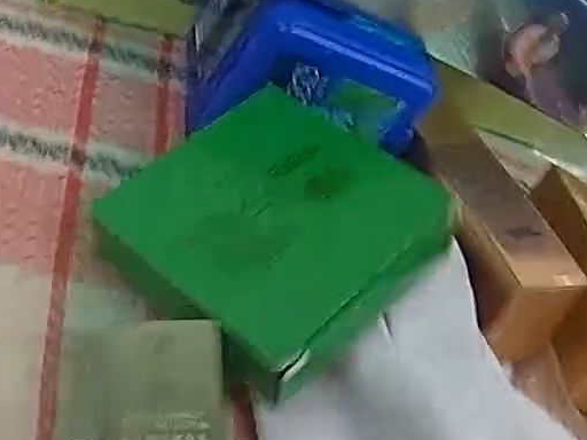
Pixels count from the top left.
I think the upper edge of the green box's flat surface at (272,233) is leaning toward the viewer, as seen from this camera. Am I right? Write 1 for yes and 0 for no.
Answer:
0
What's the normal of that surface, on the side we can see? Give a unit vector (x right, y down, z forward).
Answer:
(0.13, -0.59, -0.80)
